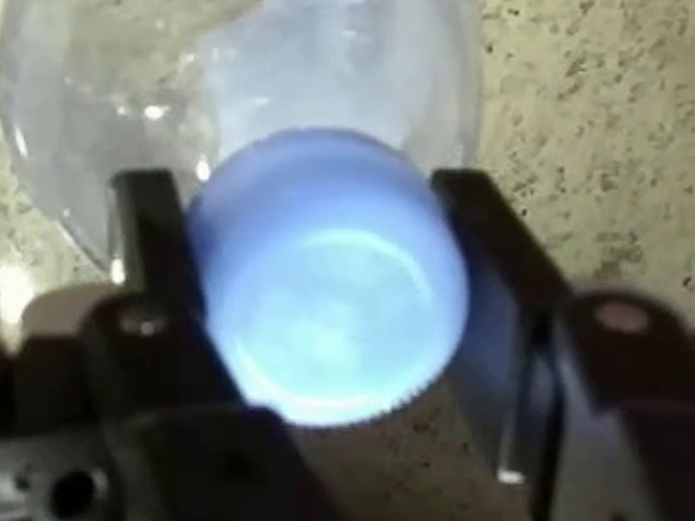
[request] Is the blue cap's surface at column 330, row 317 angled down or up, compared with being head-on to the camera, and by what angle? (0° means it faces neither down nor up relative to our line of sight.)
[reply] 21 degrees down
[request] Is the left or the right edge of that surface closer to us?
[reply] Left
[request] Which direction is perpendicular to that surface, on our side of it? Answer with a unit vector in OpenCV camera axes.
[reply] [0.30, 0.31, -0.90]
